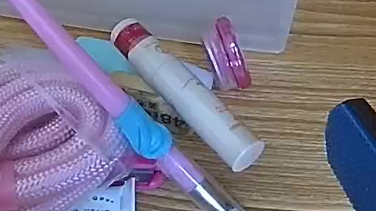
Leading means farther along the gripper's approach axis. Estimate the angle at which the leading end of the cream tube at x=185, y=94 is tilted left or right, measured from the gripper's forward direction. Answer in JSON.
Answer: {"direction": "left", "degrees": 35}
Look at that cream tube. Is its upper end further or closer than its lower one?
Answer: further
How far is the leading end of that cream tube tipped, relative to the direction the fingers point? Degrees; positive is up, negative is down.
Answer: 22
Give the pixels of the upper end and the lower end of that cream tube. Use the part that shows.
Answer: x=117, y=24 and x=253, y=162
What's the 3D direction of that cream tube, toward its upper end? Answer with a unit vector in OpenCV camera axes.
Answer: x=-0.63, y=-0.66, z=0.41
